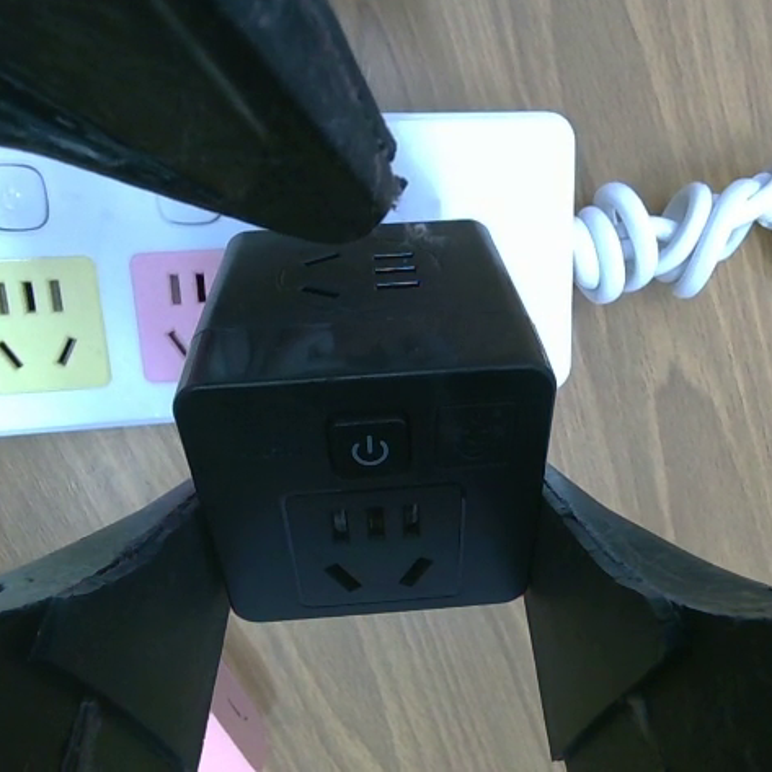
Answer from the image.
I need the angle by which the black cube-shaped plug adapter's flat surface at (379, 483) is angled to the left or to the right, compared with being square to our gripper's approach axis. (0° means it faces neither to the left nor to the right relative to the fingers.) 5 degrees right
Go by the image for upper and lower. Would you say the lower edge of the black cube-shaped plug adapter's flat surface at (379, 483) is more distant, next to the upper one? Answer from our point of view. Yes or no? yes
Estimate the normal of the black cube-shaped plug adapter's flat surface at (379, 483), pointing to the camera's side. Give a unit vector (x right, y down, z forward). (0.06, 0.59, -0.81)
